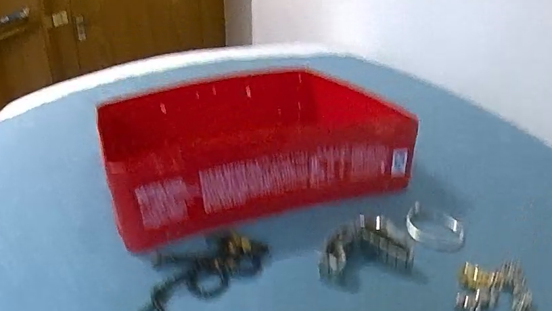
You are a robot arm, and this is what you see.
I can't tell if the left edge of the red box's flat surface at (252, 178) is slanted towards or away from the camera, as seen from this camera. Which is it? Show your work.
Normal (right, down, forward): [0.39, 0.33, -0.86]
Result: towards
